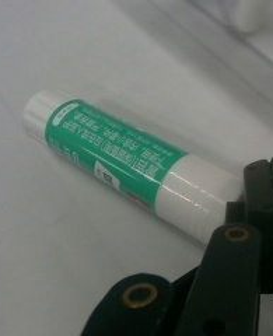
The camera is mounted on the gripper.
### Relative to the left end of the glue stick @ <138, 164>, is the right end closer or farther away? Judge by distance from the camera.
Closer.

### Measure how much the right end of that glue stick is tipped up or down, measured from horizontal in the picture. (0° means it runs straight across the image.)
29° down.

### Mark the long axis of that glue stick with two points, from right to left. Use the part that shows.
<229, 214> and <27, 103>

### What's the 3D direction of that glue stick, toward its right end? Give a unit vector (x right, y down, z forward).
[0.73, 0.43, -0.53]

